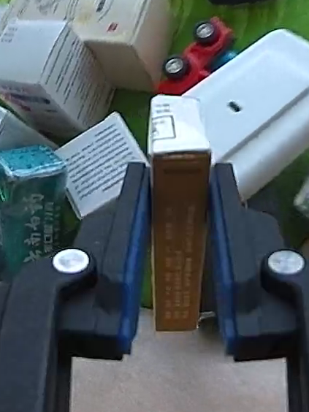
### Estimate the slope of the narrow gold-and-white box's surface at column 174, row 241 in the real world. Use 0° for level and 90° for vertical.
59°.

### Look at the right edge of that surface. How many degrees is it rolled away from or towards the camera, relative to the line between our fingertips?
Away by 3°.

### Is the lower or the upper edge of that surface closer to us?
Upper.

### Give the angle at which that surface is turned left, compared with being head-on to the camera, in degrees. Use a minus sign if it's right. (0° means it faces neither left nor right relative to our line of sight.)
-4

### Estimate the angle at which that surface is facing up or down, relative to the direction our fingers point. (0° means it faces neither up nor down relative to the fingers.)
Down by 7°.

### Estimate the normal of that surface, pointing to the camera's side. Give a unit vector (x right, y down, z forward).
x=0.00, y=0.66, z=-0.75

